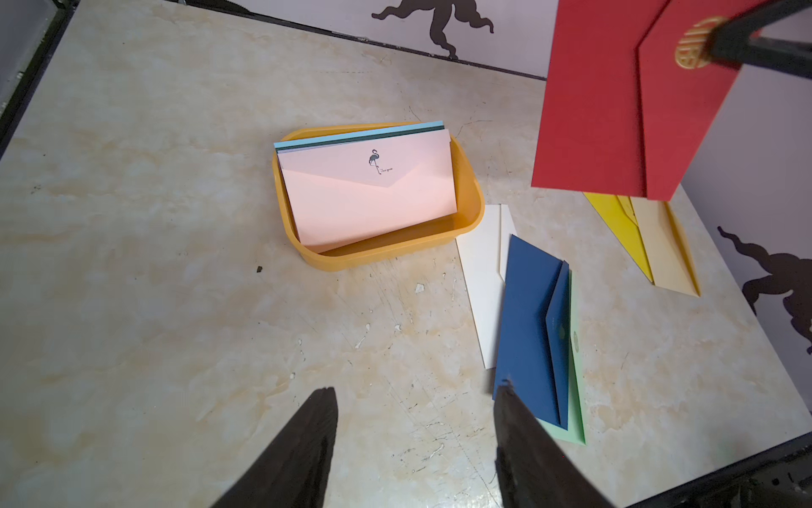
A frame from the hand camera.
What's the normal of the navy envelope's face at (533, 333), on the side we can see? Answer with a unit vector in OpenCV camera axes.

x=0.30, y=-0.38, z=-0.87

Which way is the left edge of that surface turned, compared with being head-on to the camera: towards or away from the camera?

Towards.

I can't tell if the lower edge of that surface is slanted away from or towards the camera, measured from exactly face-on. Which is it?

Towards.

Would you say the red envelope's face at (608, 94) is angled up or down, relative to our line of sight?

Down.

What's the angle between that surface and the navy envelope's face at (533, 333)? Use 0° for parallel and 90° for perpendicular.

82°.

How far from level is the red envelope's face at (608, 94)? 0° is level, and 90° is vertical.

80°.

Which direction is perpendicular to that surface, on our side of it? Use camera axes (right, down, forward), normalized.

x=-0.43, y=0.67, z=-0.60

